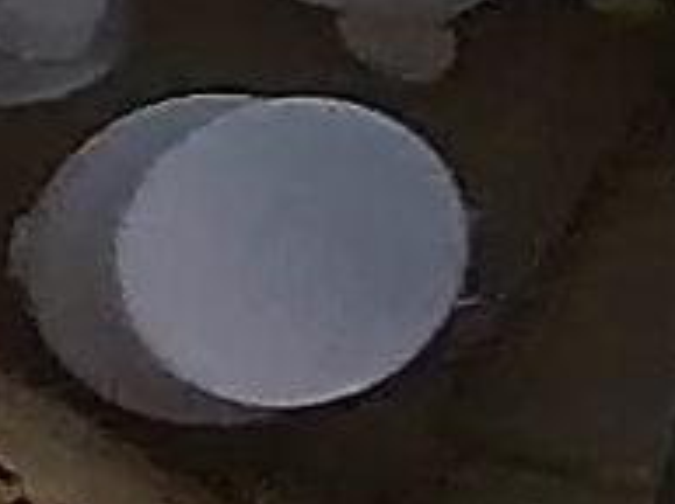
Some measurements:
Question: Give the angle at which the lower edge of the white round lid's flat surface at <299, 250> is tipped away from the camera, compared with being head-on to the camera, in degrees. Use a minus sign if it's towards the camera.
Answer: -1

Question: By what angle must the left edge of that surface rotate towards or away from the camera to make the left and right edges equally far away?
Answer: turn it away from the camera by 12 degrees

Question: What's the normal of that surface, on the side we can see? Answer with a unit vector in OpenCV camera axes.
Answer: x=0.23, y=-0.01, z=-0.97

